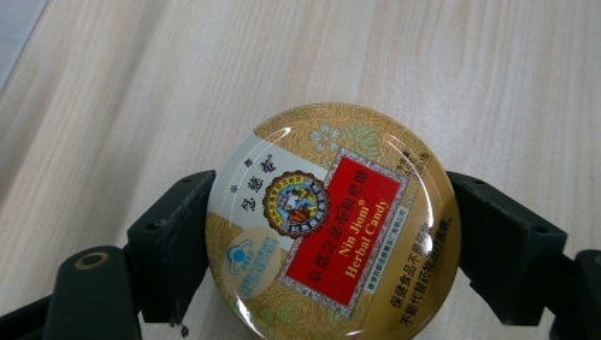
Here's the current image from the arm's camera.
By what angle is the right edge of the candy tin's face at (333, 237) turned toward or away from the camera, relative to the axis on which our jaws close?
1 deg away
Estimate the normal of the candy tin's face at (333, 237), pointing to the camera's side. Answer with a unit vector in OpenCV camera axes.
x=0.02, y=-0.22, z=-0.98
